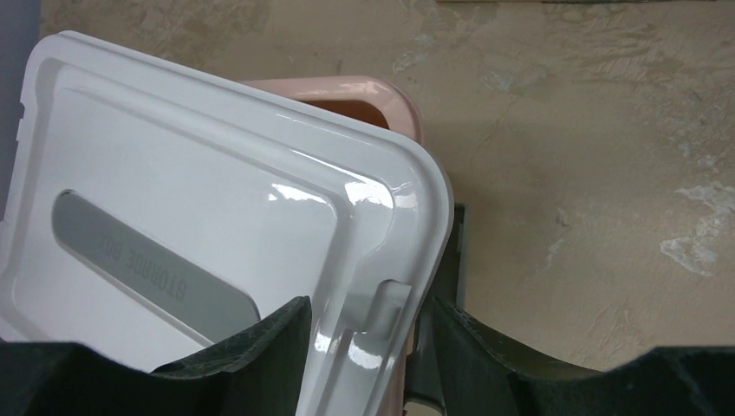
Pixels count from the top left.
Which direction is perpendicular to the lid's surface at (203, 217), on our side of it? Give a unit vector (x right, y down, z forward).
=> (-0.39, -0.01, -0.92)
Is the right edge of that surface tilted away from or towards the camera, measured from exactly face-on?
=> Towards
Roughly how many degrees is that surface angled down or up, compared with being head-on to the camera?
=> 1° down
